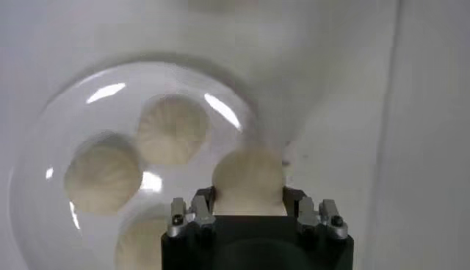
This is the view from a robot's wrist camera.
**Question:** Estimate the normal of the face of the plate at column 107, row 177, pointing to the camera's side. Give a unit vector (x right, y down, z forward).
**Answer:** (0.19, 0.06, -0.98)

